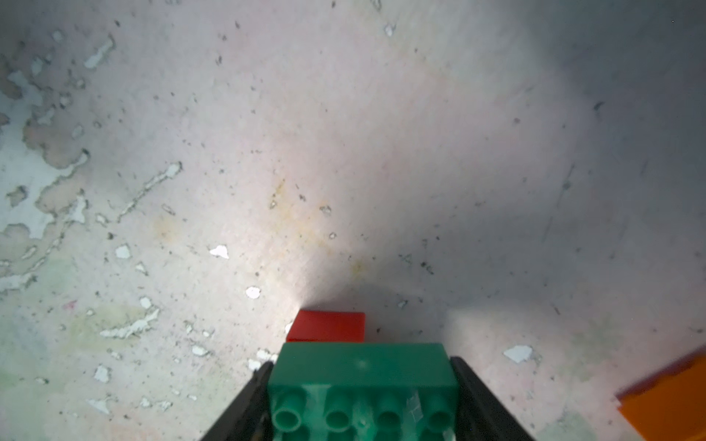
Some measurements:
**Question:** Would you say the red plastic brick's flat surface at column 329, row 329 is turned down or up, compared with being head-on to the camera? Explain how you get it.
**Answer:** Normal (right, down, forward): x=0.11, y=-0.97, z=-0.23
Result: up

